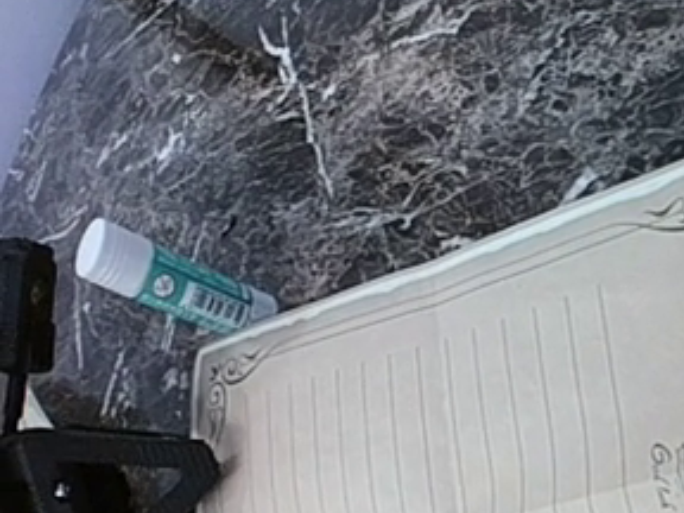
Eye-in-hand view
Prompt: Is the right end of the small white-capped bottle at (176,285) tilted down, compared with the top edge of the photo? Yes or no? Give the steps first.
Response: Ends: right (272,324); left (80,243)
Result: Yes

